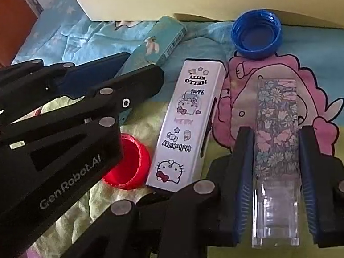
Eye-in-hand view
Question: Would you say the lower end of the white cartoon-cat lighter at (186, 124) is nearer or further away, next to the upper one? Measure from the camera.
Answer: nearer

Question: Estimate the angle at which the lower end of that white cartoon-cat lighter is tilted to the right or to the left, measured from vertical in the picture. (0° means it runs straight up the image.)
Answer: to the left by 14 deg

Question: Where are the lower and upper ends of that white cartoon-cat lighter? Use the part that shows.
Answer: (170, 194) and (206, 56)

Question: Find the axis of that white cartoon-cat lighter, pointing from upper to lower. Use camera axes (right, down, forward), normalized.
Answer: (-0.27, 0.92, -0.30)

